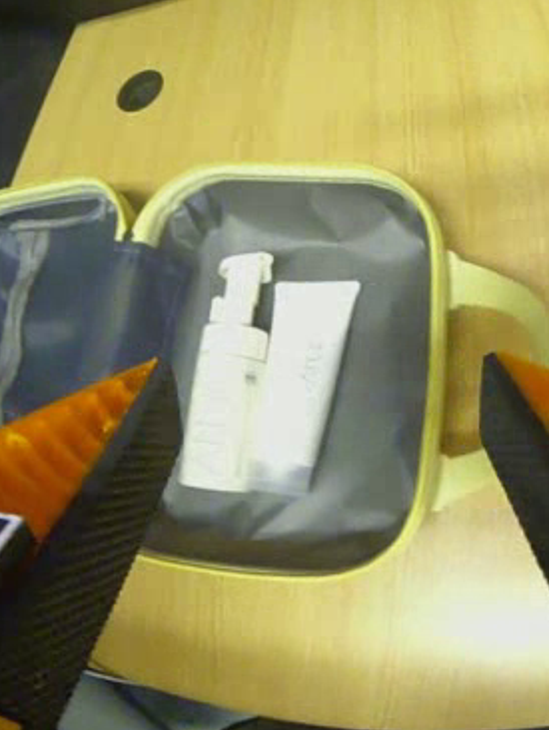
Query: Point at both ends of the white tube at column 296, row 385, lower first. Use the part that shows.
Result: column 272, row 493 and column 319, row 276
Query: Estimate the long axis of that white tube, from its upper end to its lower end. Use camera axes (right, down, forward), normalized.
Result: [-0.19, 0.98, -0.09]
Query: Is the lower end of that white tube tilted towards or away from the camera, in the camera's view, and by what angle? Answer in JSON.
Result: {"direction": "towards", "degrees": 3}
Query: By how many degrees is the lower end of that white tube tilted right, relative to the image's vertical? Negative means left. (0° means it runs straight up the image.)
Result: -12
